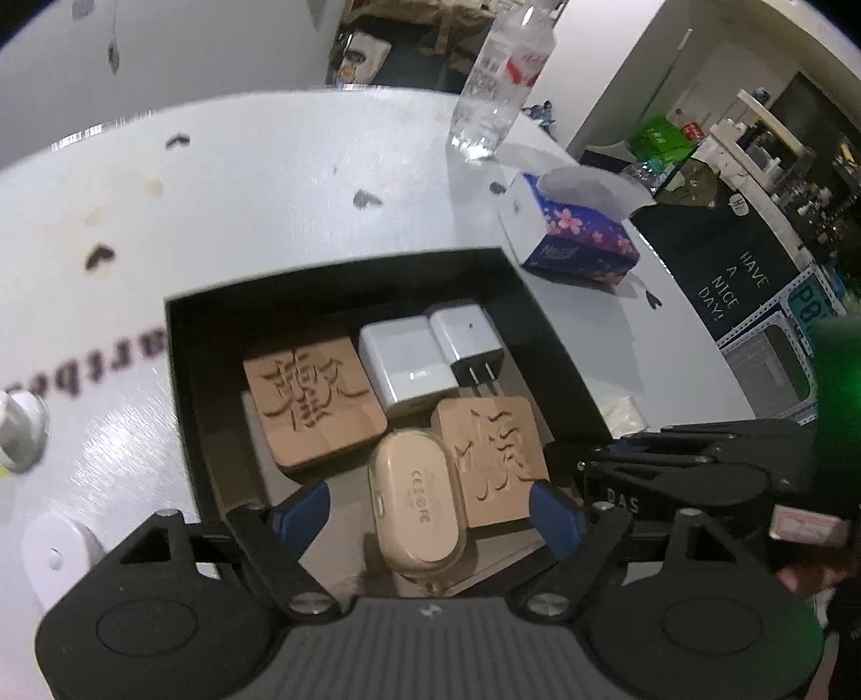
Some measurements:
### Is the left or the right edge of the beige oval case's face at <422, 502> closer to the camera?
the left edge

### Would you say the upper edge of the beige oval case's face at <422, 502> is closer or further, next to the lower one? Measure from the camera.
further

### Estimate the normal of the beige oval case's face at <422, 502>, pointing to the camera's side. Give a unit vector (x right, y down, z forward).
[0.28, -0.51, -0.82]

